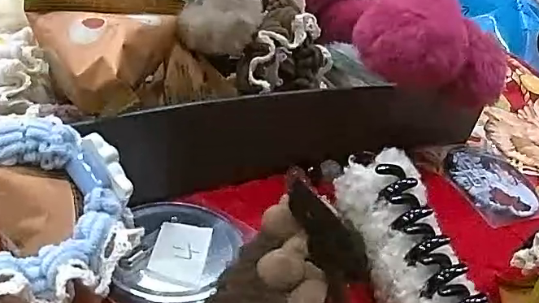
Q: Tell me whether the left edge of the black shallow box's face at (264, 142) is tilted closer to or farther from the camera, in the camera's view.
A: Closer
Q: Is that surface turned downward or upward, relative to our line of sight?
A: Down
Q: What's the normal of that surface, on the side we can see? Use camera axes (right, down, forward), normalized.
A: x=0.52, y=0.55, z=-0.66
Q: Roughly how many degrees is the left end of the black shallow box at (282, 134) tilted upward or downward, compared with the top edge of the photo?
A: 8° down
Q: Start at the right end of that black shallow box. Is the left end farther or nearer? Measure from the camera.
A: Nearer
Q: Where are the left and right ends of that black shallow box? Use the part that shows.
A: (86, 172) and (479, 113)
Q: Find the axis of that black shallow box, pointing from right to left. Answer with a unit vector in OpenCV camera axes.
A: x=-0.84, y=0.15, z=-0.53
